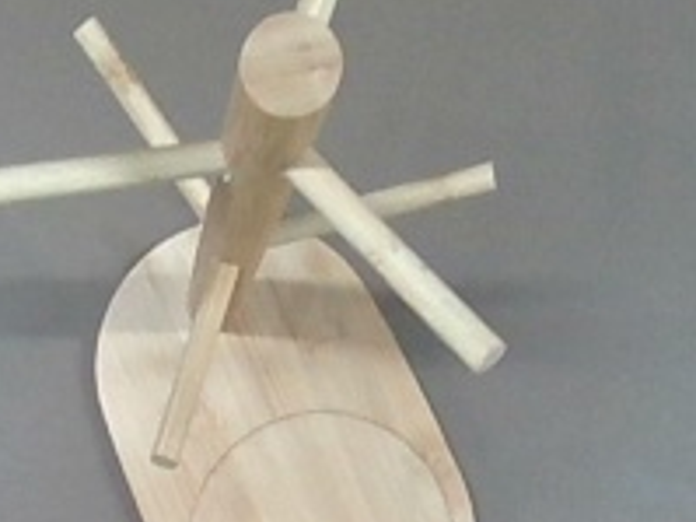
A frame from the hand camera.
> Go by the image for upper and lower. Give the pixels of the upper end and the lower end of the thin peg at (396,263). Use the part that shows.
(297,163) and (494,363)
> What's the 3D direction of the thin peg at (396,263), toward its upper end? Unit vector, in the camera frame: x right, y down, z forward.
(-0.65, -0.65, 0.39)
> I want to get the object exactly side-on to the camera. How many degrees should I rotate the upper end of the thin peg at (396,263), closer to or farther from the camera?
Turn it 22° closer to the camera
